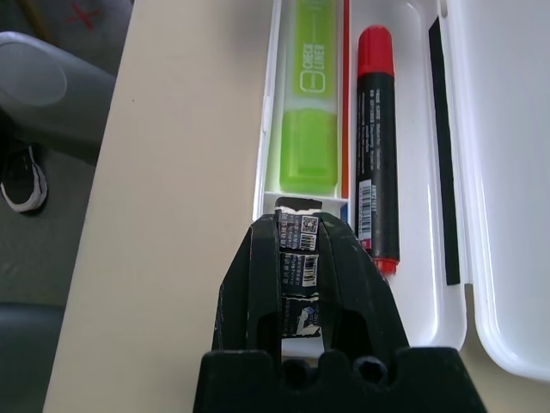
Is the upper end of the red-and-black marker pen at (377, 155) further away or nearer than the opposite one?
further away
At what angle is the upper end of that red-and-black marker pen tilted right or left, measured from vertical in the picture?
1° left
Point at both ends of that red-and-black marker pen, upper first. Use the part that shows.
(374, 25) and (379, 274)
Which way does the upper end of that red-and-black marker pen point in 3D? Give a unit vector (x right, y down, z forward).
(0.07, -0.96, 0.28)
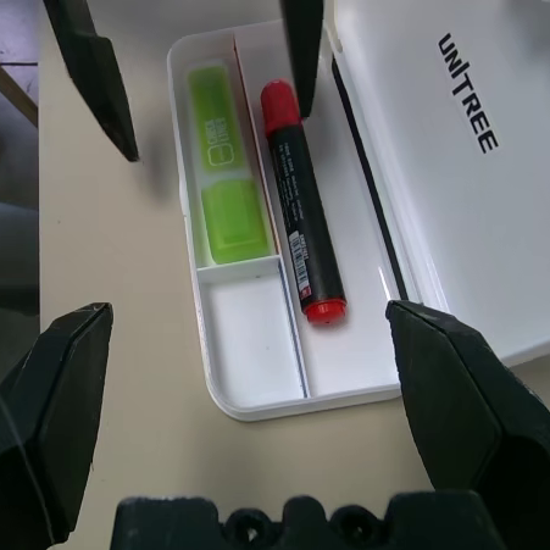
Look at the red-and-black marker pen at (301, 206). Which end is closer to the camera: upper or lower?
the lower end
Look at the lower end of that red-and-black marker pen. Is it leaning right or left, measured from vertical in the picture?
right
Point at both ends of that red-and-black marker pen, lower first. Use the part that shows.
(327, 324) and (273, 81)
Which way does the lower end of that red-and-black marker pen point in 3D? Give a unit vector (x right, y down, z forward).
(0.17, 0.91, -0.38)
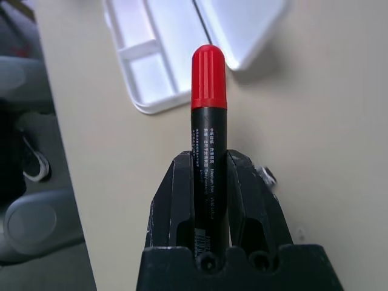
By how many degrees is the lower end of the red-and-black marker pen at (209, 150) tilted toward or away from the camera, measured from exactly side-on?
2° toward the camera
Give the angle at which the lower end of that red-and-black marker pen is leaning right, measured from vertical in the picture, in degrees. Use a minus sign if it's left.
2
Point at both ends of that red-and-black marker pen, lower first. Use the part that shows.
(212, 257) and (206, 45)
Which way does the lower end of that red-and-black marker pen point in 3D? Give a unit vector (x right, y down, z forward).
(0.02, 1.00, -0.05)
